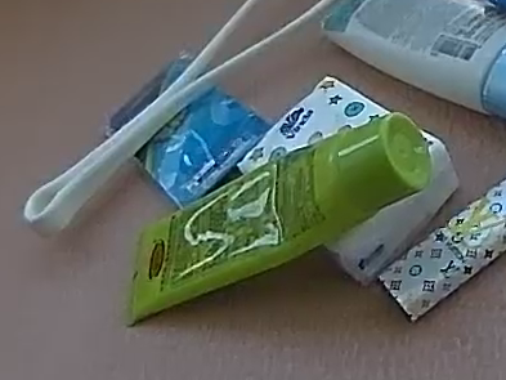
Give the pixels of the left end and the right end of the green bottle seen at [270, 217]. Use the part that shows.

[116, 295] and [426, 142]

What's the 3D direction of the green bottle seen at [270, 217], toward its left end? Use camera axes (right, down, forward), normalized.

[-0.64, 0.33, 0.69]

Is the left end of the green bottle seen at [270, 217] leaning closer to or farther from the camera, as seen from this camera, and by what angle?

farther by 46 deg

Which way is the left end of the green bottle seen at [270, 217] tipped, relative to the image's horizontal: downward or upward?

down

